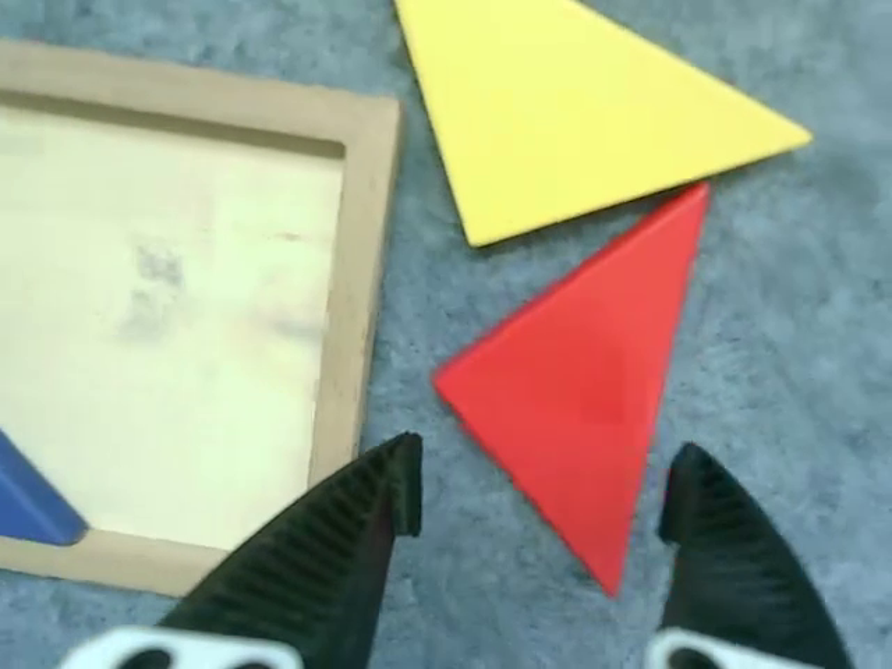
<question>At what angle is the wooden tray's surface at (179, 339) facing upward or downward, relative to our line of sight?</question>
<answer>18 degrees down</answer>
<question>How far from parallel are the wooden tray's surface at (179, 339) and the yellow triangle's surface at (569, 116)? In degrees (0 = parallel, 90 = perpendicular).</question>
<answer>1 degree</answer>
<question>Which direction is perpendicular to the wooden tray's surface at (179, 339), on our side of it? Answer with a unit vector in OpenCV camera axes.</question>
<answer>x=-0.06, y=0.27, z=-0.96</answer>
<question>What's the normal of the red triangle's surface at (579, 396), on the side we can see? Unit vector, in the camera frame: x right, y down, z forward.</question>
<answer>x=-0.06, y=0.28, z=-0.96</answer>
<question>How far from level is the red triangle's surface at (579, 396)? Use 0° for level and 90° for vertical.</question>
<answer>1 degree</answer>
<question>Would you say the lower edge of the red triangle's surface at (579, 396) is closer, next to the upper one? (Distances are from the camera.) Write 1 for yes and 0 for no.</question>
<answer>0</answer>
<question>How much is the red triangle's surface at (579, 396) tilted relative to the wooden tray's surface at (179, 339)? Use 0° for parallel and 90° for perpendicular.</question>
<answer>1 degree</answer>
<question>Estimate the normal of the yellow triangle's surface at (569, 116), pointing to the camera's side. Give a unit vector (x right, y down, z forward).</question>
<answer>x=-0.06, y=0.25, z=-0.97</answer>
